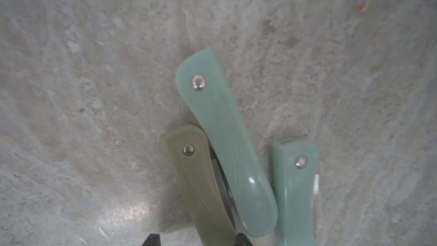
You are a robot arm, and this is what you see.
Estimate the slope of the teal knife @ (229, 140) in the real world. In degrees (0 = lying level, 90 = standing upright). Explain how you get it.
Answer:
Ends: upper (191, 56); lower (270, 233)
Axis, lower to upper (right, down, forward): x=-0.44, y=-0.89, z=-0.15
Up: x=0.16, y=0.14, z=-0.98
Result: 3 deg
